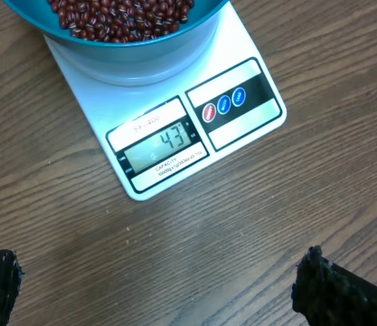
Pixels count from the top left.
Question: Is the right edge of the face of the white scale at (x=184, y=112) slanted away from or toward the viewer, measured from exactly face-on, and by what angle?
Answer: 10° away from the viewer

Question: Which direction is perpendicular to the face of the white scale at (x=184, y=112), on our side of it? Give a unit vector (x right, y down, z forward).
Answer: x=0.19, y=0.01, z=-0.98

